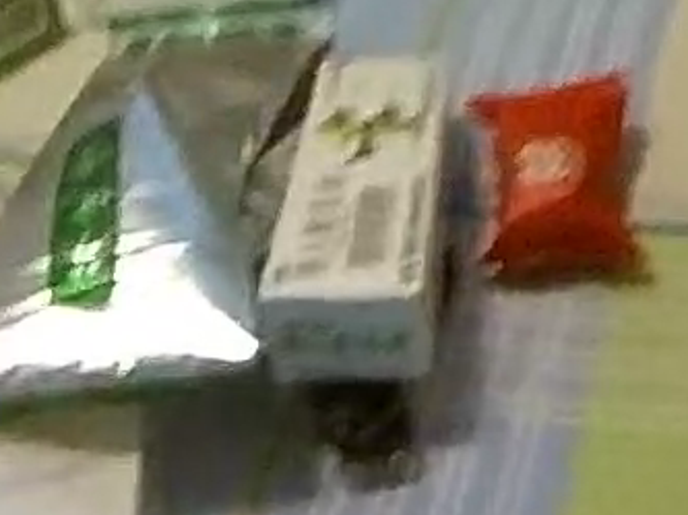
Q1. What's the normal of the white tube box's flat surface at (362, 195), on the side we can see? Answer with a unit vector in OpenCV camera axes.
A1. (-0.09, -0.82, -0.56)

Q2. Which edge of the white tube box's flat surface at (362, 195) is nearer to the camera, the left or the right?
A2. right

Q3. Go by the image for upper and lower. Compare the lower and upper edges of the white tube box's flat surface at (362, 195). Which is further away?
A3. upper

